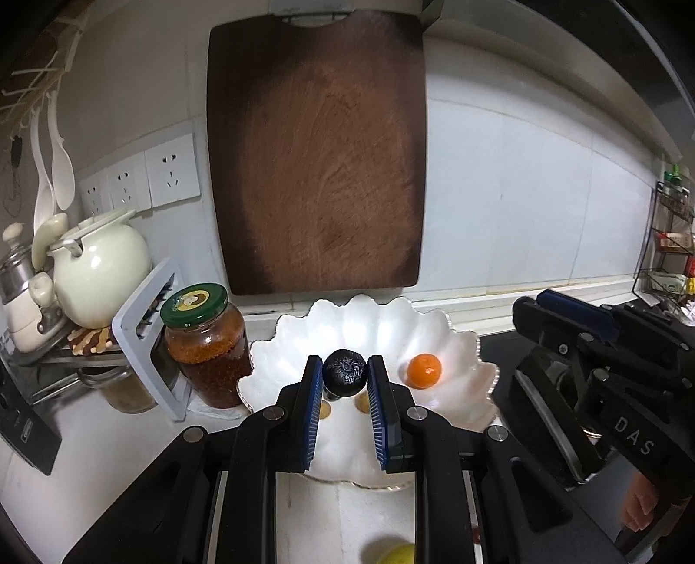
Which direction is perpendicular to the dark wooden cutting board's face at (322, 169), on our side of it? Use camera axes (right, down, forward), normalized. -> [0.08, 0.45, -0.89]
